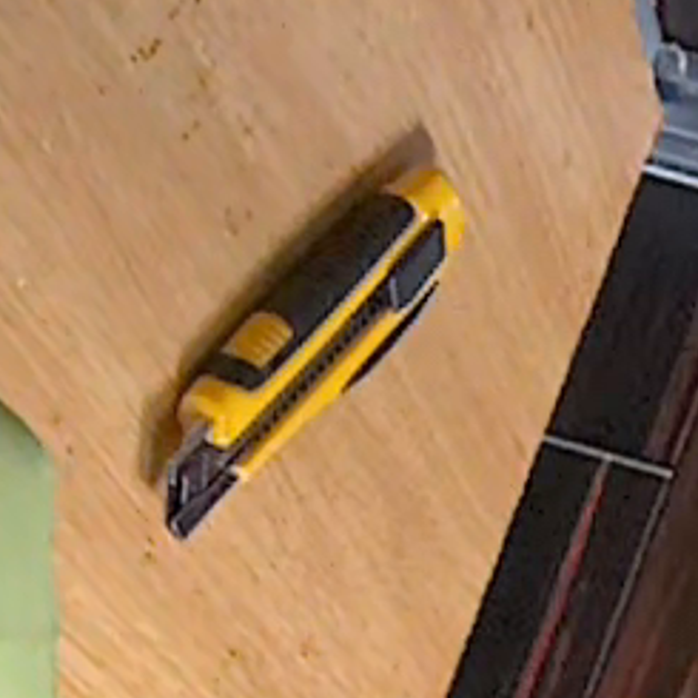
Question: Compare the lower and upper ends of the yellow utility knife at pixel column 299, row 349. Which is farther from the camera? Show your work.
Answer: Ends: upper column 451, row 186; lower column 151, row 508
Axis, lower to upper (right, down, forward): [0.51, -0.50, 0.70]
Result: Upper.

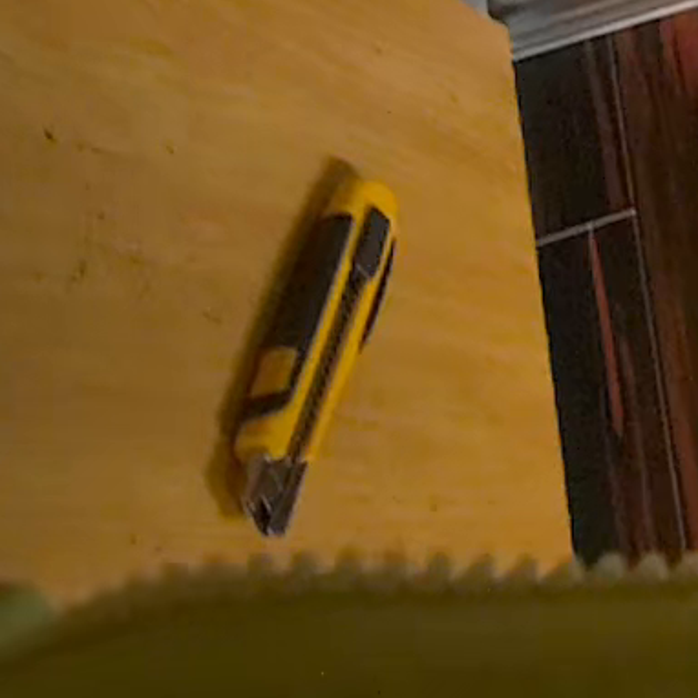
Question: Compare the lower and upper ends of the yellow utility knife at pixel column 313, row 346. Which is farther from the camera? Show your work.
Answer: Ends: upper column 376, row 174; lower column 244, row 533
Axis, lower to upper (right, down, forward): [0.21, -0.77, 0.61]
Result: Upper.

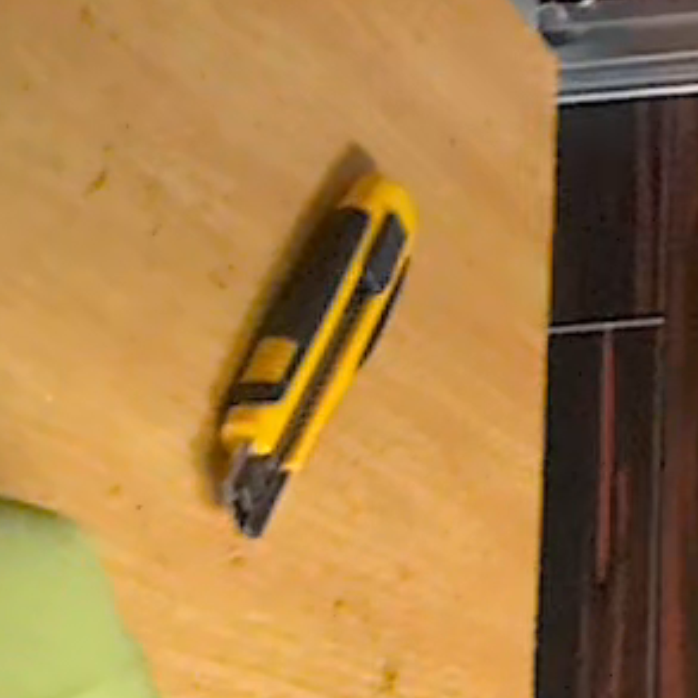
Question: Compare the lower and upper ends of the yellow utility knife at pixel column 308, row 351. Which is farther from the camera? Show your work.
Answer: Ends: upper column 394, row 182; lower column 220, row 523
Axis, lower to upper (right, down, forward): [0.34, -0.66, 0.67]
Result: Upper.

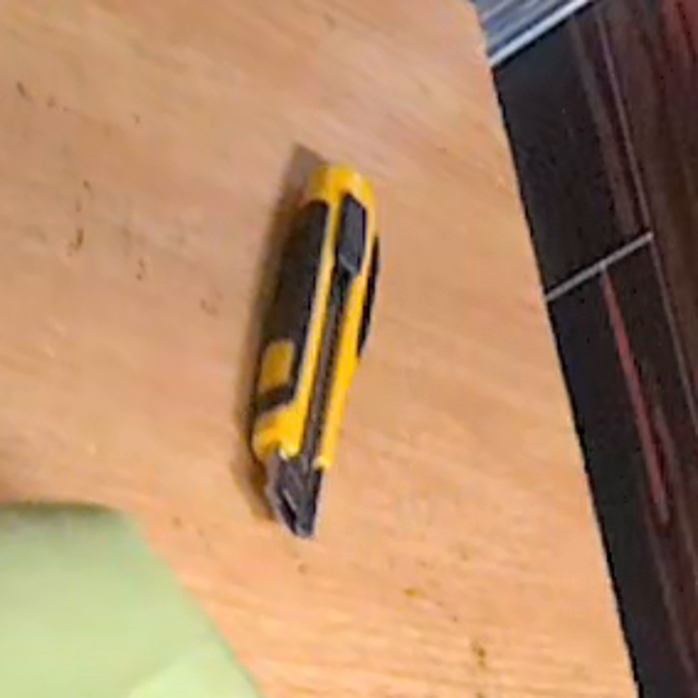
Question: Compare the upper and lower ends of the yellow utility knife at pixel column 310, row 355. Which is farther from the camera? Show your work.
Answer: Ends: upper column 347, row 170; lower column 274, row 530
Axis, lower to upper (right, down, forward): [0.15, -0.68, 0.71]
Result: Upper.

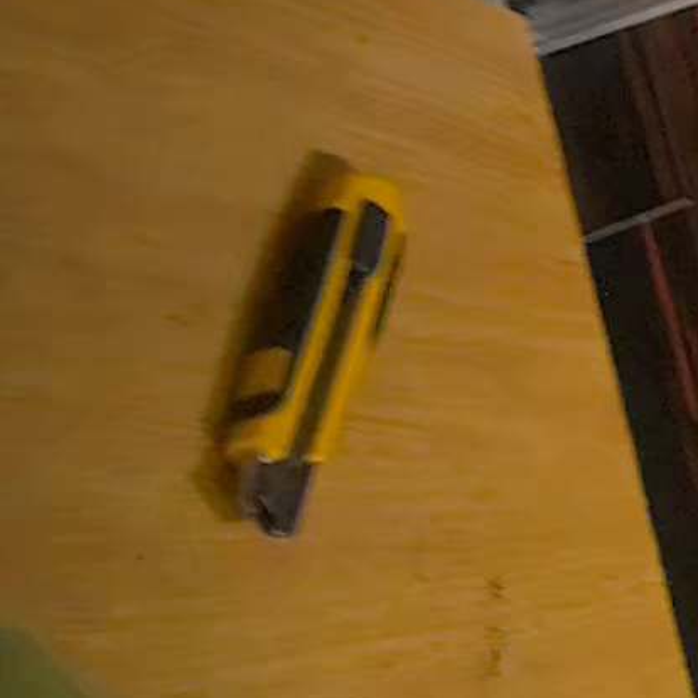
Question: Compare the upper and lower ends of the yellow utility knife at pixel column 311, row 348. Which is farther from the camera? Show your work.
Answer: Ends: upper column 371, row 175; lower column 247, row 534
Axis, lower to upper (right, down, forward): [0.18, -0.78, 0.60]
Result: Upper.

